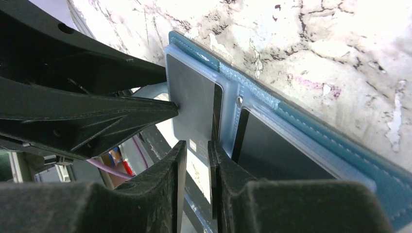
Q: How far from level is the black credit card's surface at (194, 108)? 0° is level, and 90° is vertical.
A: 5 degrees.
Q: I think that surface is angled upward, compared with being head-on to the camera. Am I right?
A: No.
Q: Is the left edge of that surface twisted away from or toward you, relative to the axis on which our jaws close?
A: Away.
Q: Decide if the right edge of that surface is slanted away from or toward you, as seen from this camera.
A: Toward.
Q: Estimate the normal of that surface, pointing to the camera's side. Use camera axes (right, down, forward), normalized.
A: (-0.75, 0.42, -0.52)
